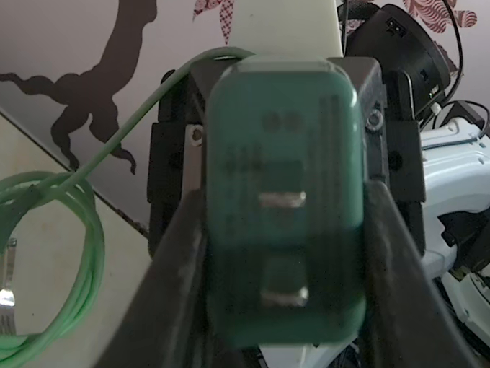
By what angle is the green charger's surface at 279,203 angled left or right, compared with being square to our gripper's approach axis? Right by 2 deg.
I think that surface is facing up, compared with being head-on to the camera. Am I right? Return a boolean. False
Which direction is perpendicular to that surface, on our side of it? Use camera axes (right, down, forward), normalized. x=-0.03, y=0.21, z=-0.98
